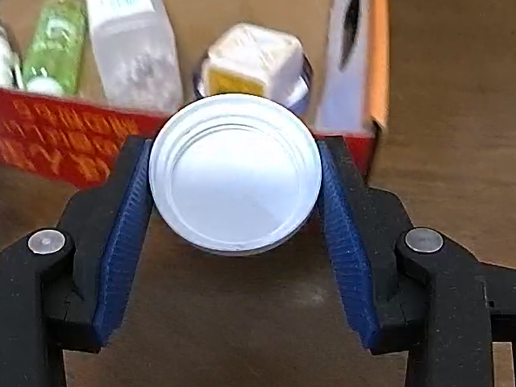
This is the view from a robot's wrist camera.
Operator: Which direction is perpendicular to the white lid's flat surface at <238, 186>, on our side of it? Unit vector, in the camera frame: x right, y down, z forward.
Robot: [-0.01, -0.32, -0.95]
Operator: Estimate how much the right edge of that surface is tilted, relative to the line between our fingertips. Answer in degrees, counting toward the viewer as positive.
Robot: 3
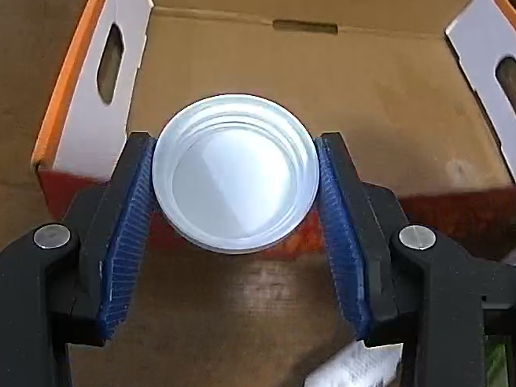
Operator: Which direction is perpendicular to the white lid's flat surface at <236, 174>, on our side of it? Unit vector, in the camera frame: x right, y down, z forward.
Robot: [0.14, -0.23, -0.96]
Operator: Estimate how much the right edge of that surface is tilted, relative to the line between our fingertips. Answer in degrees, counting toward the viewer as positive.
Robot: -5
